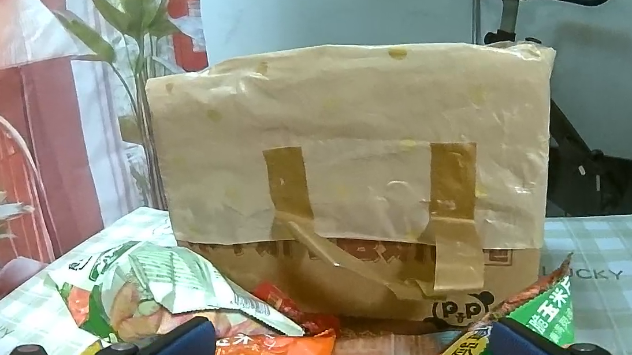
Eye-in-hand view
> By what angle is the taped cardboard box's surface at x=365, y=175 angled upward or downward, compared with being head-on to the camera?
18 deg down
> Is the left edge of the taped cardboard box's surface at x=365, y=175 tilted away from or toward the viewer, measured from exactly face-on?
away
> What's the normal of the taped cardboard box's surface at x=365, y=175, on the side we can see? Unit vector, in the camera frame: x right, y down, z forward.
x=-0.33, y=0.31, z=-0.89
